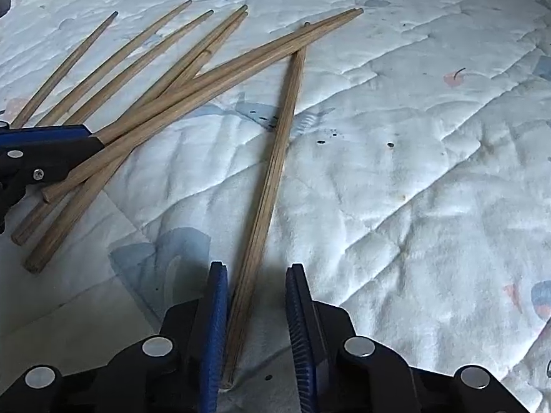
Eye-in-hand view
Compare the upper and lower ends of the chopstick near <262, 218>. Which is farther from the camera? upper
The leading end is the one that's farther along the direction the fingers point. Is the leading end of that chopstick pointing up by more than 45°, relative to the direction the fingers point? no
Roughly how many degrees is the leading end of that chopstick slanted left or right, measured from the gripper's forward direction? 14° right
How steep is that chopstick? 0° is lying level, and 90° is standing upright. 1°
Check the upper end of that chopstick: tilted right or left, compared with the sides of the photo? right
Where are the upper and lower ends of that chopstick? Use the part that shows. <301, 47> and <221, 387>
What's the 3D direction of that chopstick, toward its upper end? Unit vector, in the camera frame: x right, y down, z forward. [0.17, -0.78, 0.60]
